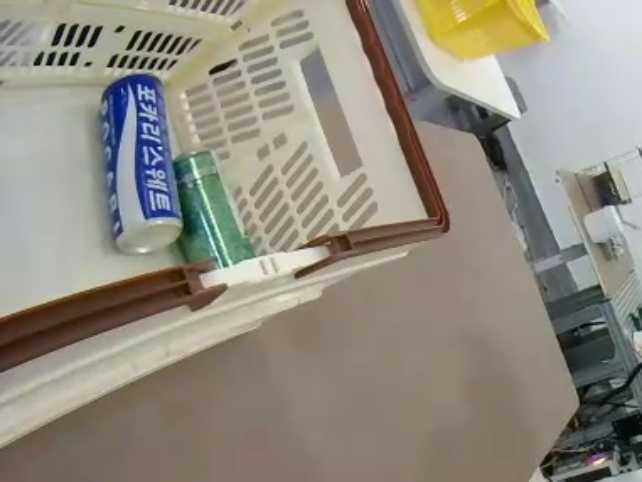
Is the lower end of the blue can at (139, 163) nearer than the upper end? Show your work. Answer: Ends: lower (150, 252); upper (133, 74)
Axis, upper to lower (right, down, forward): [0.23, 0.94, -0.27]
Result: yes
